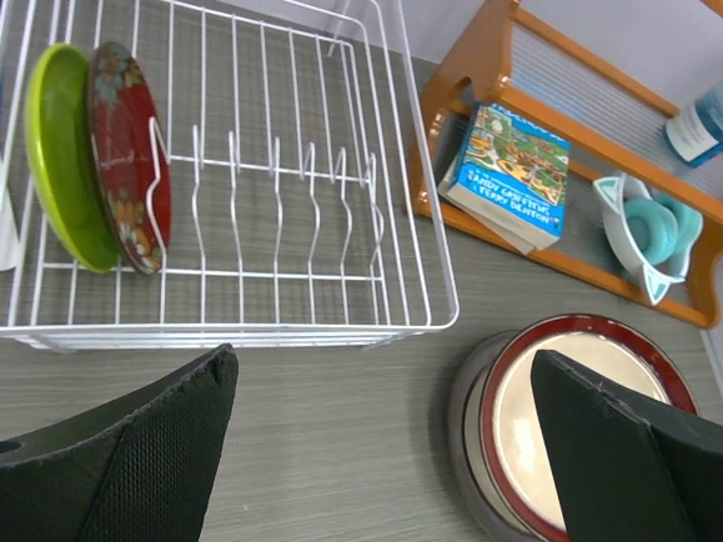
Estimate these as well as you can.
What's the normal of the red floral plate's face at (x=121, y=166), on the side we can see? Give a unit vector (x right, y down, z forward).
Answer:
[0.99, -0.09, 0.11]
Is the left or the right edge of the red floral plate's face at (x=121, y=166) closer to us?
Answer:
the left edge
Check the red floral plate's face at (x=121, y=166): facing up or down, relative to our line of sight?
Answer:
up
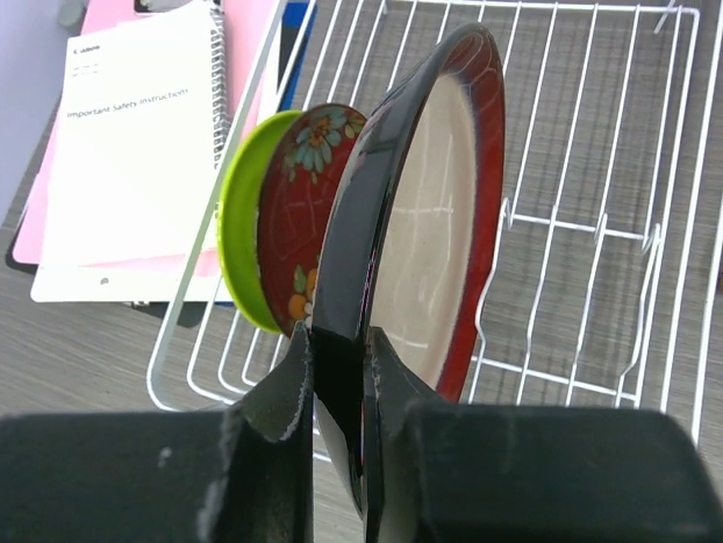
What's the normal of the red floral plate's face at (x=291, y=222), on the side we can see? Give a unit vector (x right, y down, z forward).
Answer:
[0.83, 0.08, -0.56]
